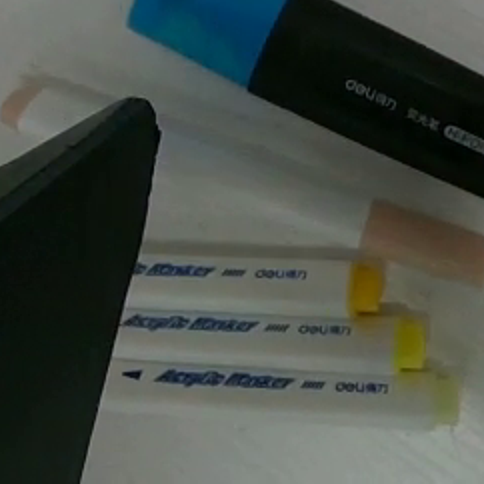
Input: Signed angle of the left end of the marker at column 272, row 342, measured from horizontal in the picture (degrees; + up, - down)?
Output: 4
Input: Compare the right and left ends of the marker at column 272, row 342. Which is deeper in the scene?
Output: left
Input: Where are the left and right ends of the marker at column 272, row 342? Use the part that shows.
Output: column 115, row 332 and column 425, row 352
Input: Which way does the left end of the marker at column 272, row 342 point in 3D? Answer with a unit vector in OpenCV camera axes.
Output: x=-0.96, y=-0.06, z=0.29
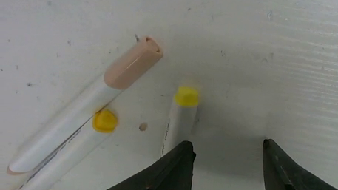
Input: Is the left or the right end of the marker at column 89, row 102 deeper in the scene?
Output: left
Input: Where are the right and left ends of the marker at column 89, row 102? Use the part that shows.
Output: column 156, row 43 and column 9, row 173
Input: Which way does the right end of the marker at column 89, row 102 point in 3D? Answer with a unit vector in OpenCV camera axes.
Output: x=0.70, y=-0.56, z=-0.44
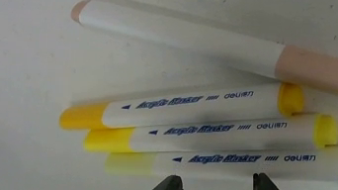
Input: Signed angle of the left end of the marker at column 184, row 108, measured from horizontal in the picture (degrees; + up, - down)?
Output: -5
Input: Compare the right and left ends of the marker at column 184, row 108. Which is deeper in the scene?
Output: left
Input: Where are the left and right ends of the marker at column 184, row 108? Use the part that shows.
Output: column 59, row 120 and column 303, row 98
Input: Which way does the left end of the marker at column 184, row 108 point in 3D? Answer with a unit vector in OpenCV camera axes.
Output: x=-0.83, y=0.10, z=0.54
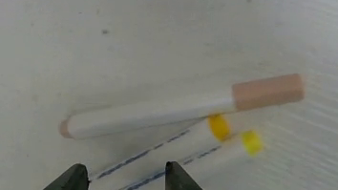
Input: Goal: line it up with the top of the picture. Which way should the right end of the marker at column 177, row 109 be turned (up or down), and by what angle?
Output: turn it down by 10 degrees
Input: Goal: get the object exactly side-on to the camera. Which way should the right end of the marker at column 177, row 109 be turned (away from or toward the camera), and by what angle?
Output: turn it away from the camera by 15 degrees
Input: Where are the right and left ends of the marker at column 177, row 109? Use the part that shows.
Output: column 303, row 87 and column 59, row 130
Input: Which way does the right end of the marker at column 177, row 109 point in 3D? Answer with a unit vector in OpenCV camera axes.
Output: x=0.95, y=-0.18, z=-0.25
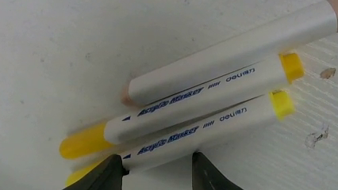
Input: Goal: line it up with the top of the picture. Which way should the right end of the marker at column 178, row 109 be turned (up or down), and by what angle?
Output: turn it down by 21 degrees
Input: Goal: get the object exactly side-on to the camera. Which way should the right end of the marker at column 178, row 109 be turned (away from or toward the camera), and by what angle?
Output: turn it away from the camera by 21 degrees
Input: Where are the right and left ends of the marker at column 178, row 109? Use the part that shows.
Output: column 301, row 62 and column 60, row 153
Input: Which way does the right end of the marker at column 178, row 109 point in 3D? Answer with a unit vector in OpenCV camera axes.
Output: x=0.88, y=-0.35, z=-0.32
